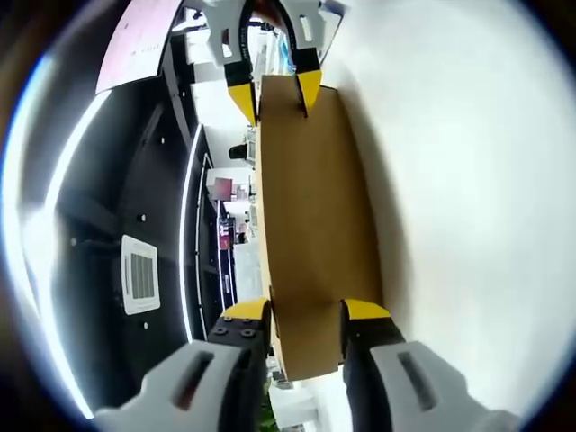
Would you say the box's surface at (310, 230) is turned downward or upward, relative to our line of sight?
up

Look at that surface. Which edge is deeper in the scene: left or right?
right

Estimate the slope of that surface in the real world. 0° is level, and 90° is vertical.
90 degrees

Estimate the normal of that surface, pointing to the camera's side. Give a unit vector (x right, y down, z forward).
x=0.16, y=-0.27, z=-0.95

